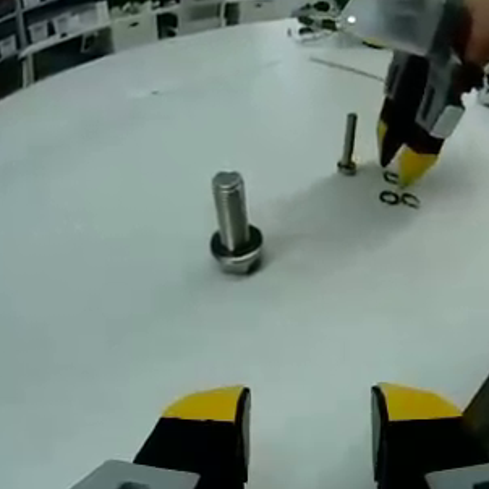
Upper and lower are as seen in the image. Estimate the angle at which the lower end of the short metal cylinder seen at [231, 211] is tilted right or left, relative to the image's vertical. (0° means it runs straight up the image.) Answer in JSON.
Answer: {"direction": "right", "degrees": 8}
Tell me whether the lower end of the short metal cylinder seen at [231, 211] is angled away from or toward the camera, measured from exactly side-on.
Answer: Away
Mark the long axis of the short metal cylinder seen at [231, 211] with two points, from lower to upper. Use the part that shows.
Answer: [237, 251] and [226, 171]
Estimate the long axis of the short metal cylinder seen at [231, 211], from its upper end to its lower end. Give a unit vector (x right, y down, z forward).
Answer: (0.10, 0.75, 0.65)
